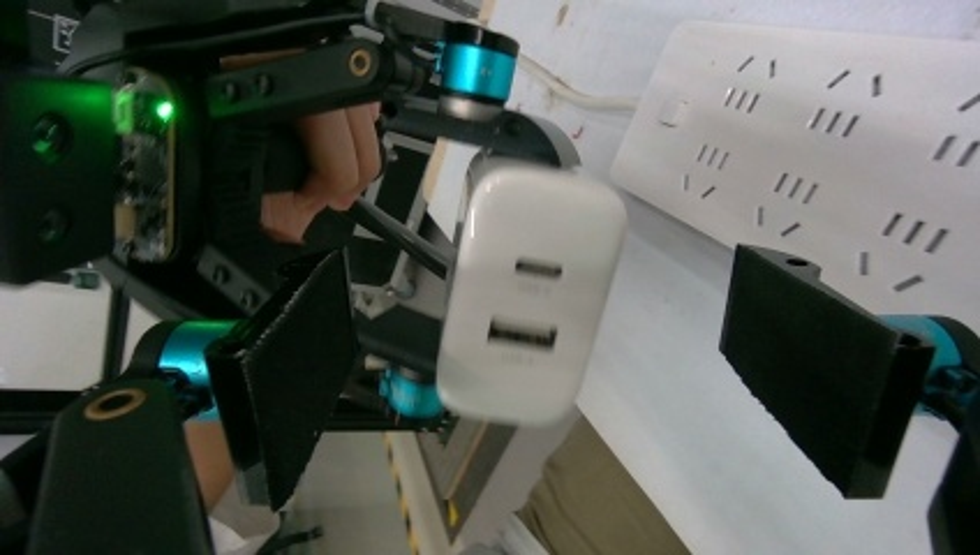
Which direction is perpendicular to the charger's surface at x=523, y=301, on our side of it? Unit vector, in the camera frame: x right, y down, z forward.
[-0.01, 0.39, -0.92]

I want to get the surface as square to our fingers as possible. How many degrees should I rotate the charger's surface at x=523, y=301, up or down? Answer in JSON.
{"turn": "up", "degrees": 5}

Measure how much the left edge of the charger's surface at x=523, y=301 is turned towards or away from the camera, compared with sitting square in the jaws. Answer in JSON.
{"direction": "away", "degrees": 1}

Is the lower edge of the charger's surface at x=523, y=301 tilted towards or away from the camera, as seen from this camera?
away

